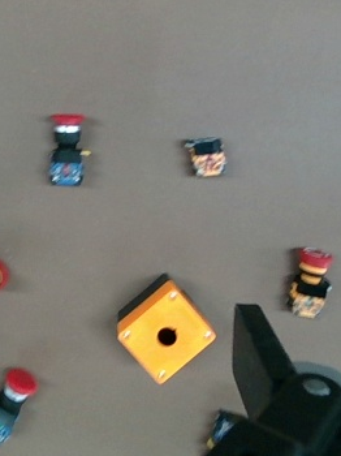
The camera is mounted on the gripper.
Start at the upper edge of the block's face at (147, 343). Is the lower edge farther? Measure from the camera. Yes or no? yes
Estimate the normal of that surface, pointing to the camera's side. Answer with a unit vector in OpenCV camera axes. x=0.13, y=0.20, z=-0.97
